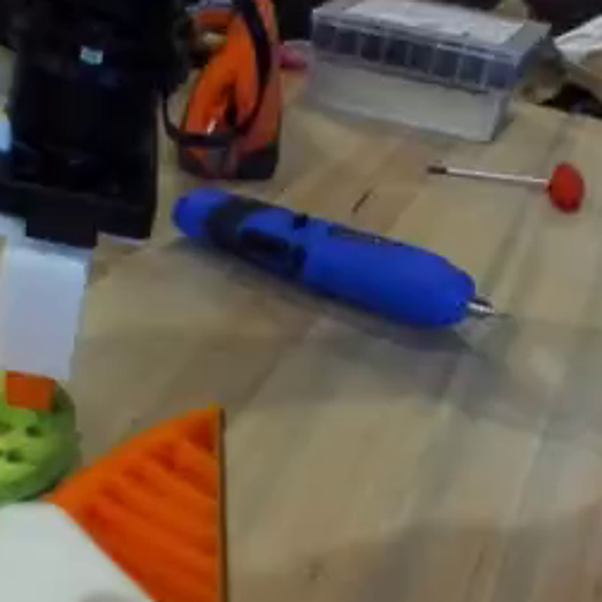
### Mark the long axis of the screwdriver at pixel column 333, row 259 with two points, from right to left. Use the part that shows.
column 495, row 315 and column 175, row 205

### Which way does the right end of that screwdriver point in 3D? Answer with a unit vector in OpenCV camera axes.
(0.87, 0.33, -0.37)

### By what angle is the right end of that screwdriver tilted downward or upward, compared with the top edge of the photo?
down by 19 degrees

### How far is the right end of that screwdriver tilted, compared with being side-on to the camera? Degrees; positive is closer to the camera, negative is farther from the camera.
22

